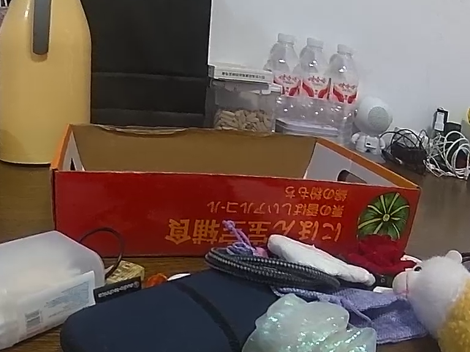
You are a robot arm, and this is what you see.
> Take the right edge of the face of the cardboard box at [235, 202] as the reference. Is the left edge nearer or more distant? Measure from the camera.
Nearer.
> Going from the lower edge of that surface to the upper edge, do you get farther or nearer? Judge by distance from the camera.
Nearer.
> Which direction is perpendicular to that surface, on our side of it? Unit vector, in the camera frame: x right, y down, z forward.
x=0.28, y=0.31, z=-0.91
